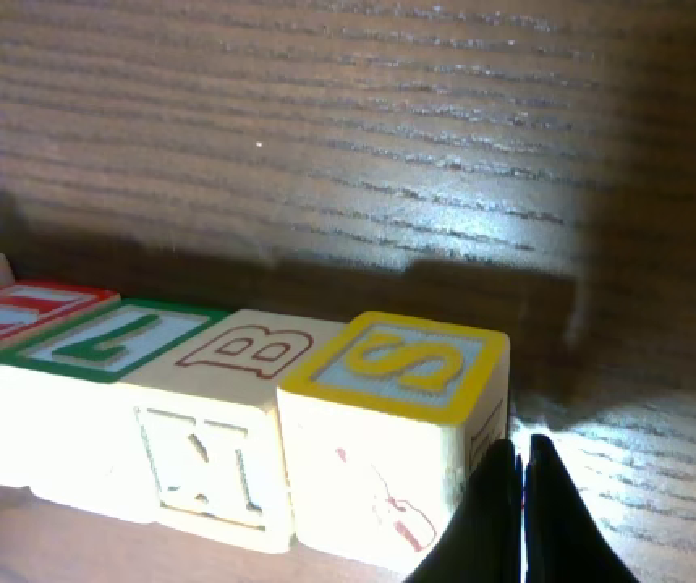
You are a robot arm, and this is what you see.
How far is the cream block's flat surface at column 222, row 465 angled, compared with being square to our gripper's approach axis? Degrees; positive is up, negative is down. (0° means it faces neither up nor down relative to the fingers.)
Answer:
4
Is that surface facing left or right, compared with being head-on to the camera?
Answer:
Left.
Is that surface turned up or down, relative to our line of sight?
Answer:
Down.
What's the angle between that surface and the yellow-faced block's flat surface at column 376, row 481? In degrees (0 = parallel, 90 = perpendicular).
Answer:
3 degrees.
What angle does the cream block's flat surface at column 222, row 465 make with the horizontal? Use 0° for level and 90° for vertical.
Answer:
3 degrees.
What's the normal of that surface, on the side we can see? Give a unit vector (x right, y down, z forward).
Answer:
[-0.46, 0.34, -0.82]
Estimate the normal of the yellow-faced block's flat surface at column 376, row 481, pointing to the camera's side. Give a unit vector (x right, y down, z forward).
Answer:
[-0.50, 0.35, -0.79]
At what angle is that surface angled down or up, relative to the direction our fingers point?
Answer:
3 degrees up.
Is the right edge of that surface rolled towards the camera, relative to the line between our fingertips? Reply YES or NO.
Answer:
YES
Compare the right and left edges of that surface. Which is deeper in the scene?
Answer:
The left edge.
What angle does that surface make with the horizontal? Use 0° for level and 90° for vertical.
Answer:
1 degree.
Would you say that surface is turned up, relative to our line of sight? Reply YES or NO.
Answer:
NO
